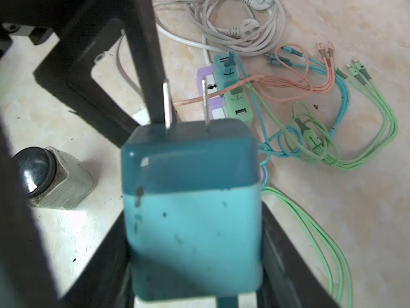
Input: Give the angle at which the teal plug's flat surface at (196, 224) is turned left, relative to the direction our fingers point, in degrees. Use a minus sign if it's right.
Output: -1
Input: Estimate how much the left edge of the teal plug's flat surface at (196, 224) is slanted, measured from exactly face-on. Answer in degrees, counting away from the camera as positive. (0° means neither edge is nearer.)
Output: -2
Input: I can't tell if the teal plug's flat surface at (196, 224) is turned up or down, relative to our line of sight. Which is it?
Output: Down.
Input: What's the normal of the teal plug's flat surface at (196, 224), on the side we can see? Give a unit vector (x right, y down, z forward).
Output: x=0.06, y=0.37, z=-0.93
